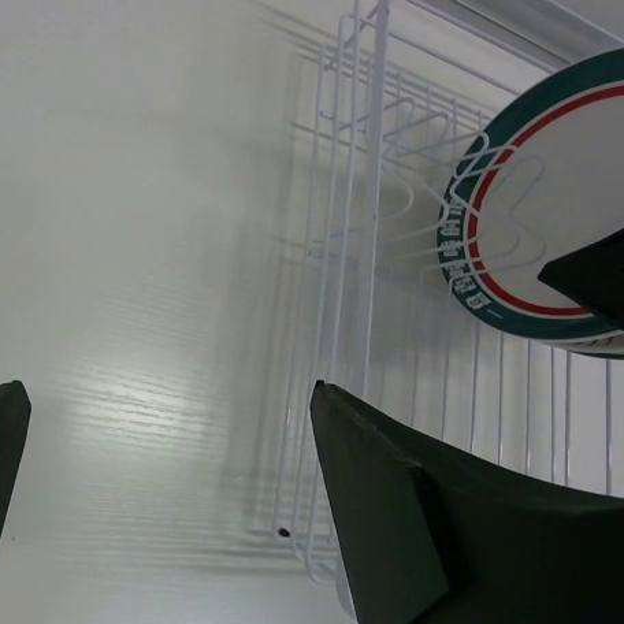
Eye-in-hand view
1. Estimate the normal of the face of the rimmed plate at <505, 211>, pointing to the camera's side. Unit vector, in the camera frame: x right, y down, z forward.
(-0.70, -0.15, -0.69)
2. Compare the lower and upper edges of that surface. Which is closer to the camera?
lower
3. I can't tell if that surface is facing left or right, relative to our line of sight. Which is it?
left
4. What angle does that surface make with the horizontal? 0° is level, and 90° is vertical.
79°
